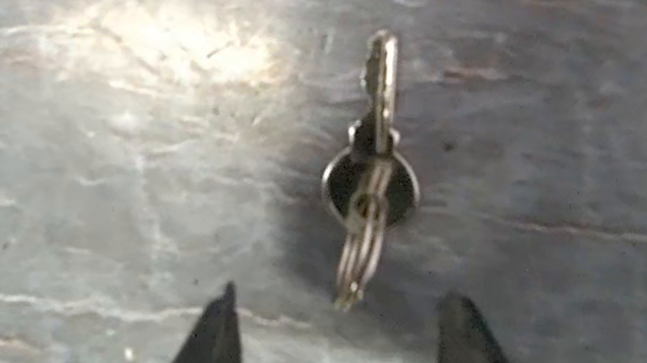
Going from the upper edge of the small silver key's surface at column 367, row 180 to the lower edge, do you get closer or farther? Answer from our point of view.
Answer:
Farther.
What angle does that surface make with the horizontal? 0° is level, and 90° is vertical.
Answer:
0°.
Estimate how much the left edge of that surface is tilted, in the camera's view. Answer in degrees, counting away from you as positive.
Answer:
9
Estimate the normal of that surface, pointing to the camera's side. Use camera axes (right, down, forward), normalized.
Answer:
[-0.19, 0.52, -0.83]
